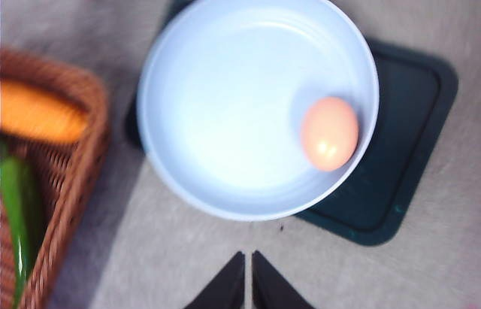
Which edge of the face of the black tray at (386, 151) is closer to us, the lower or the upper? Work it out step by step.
Normal (right, down, forward): (-0.22, -0.15, -0.96)
Result: Lower
